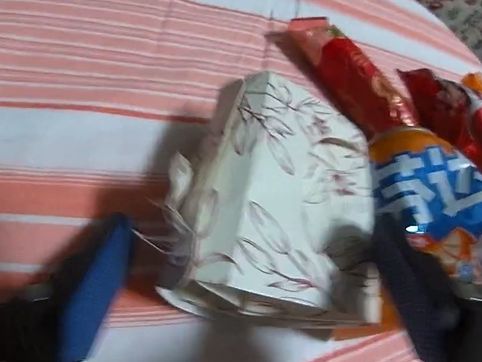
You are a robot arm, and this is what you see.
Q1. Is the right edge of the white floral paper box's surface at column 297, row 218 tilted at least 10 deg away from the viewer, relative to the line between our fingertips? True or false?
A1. True

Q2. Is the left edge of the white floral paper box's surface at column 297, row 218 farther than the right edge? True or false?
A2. False

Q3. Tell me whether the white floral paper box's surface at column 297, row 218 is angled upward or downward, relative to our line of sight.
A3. Upward

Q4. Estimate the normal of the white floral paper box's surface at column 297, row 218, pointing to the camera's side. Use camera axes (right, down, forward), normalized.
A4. x=0.49, y=-0.37, z=-0.79

